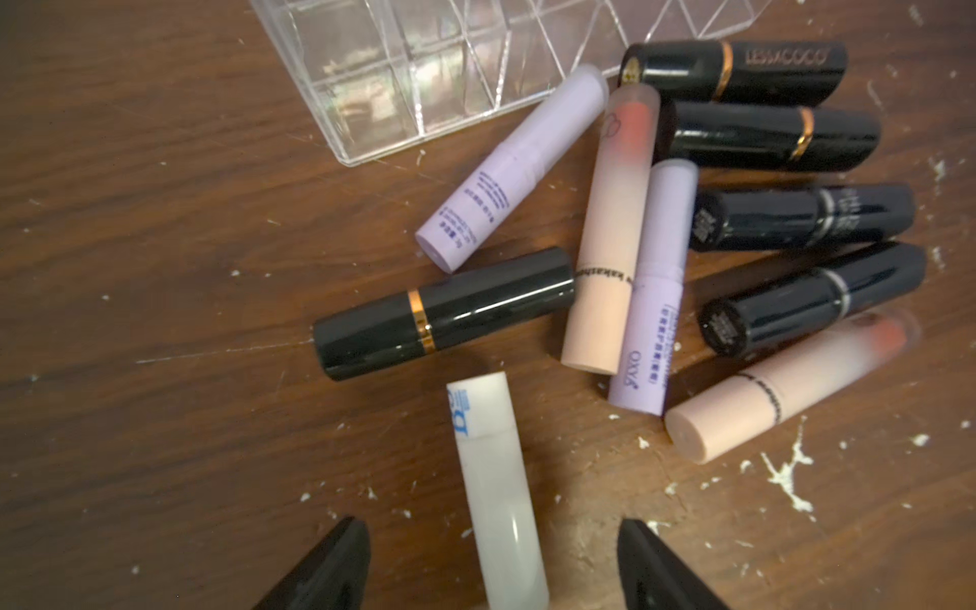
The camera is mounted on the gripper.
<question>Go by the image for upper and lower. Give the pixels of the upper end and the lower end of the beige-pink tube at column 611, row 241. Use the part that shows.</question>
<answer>column 638, row 83 and column 589, row 371</answer>
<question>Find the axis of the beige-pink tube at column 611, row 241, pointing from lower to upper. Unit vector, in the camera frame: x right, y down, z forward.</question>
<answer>(0.22, -0.95, 0.20)</answer>
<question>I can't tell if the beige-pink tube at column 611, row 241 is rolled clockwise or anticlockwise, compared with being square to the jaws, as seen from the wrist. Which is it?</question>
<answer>clockwise</answer>
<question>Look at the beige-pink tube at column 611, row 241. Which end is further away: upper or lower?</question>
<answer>upper</answer>
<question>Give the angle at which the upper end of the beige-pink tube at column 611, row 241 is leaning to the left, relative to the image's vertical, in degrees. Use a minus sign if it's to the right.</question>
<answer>-10</answer>
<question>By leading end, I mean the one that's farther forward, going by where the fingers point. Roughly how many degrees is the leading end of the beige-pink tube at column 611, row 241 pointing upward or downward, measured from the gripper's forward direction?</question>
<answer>up by 55°</answer>
